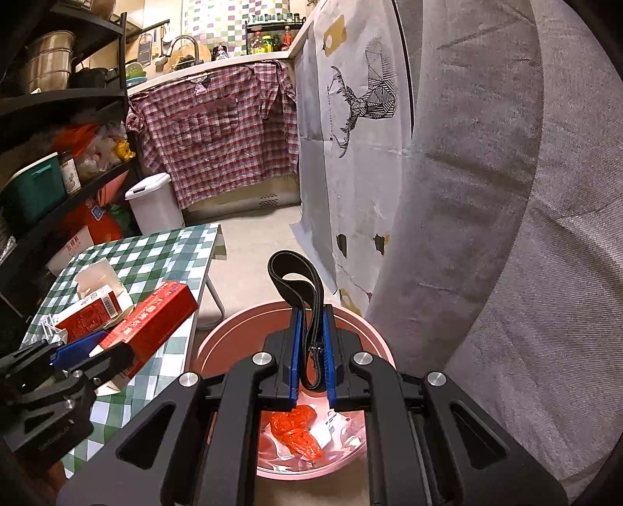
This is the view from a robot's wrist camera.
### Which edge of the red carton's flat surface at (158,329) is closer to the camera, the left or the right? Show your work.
Normal (right, down, forward): [0.93, -0.02, -0.38]
Result: left

